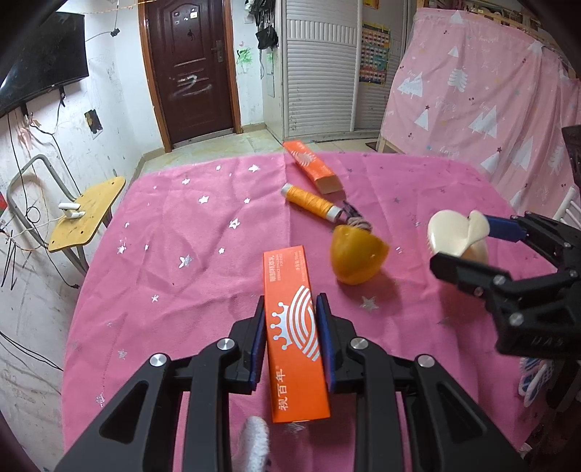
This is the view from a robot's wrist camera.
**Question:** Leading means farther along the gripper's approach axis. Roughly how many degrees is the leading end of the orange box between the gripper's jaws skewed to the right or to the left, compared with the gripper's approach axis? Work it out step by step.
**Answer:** Ends: upper [285, 247]; lower [299, 421]
Axis, lower to upper (right, down, forward): x=-0.07, y=-0.71, z=0.70
Fingers: x=0.00, y=-0.21, z=0.98
Result: 5° left

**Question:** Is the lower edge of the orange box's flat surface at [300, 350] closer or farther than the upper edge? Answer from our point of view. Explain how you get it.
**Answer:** Normal (right, down, forward): x=-0.11, y=-0.71, z=-0.70
Result: Closer

